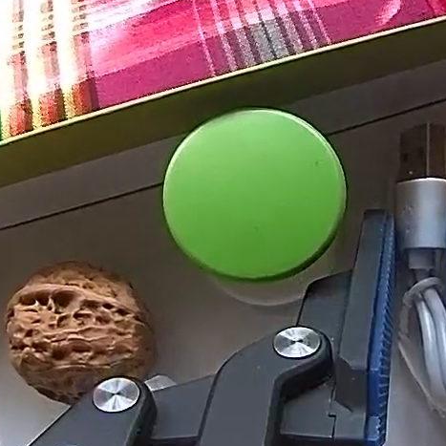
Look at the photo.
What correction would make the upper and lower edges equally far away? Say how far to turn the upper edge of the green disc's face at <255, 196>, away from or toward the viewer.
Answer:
Turn it toward the viewer by 16°.
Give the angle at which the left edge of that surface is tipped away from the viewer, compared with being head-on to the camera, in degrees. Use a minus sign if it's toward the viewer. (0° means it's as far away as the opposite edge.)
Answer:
6
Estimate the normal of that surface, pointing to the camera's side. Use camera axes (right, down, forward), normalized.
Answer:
[-0.15, -0.24, -0.96]
